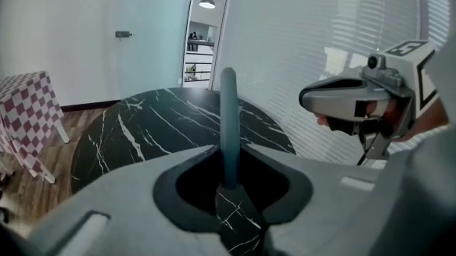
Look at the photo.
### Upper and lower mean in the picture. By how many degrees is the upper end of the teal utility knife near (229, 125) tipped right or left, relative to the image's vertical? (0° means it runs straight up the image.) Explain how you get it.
Ends: upper (227, 67); lower (231, 189)
Result: 2° left

